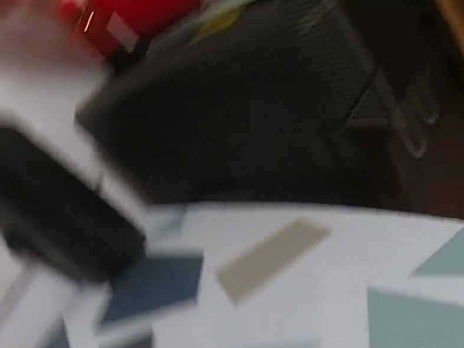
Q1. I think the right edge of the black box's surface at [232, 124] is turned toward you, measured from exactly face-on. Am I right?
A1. Yes.

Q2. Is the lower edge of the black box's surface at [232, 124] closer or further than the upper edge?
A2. Further.

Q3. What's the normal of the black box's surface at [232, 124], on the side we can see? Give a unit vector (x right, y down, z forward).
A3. [-0.51, 0.63, -0.59]

